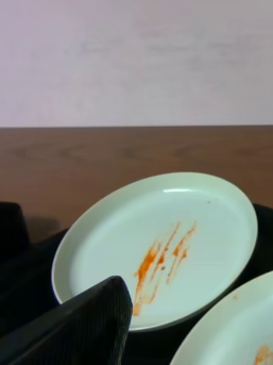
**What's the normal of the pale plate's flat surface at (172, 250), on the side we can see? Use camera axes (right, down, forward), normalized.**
(-0.32, -0.76, -0.56)

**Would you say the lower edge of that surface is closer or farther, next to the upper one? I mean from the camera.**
closer

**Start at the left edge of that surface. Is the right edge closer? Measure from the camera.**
yep

